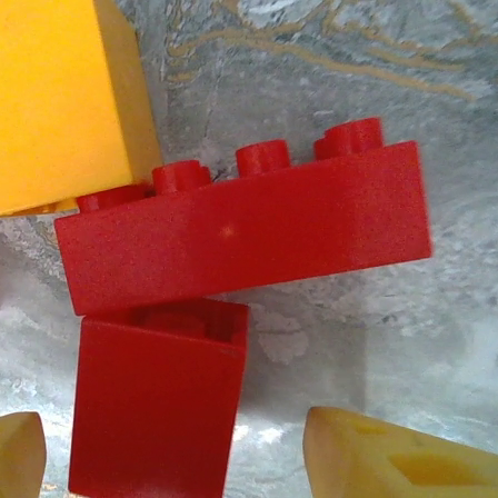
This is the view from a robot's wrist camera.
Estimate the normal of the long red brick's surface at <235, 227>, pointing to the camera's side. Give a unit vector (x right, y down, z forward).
x=-0.01, y=0.12, z=-0.99
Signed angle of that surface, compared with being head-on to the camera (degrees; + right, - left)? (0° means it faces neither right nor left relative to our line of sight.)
-2
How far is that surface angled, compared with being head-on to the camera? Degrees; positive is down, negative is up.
4
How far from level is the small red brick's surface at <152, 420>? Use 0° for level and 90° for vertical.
1°
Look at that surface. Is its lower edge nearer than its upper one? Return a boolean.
False
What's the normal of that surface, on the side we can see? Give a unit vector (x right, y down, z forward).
x=-0.01, y=0.09, z=-1.00
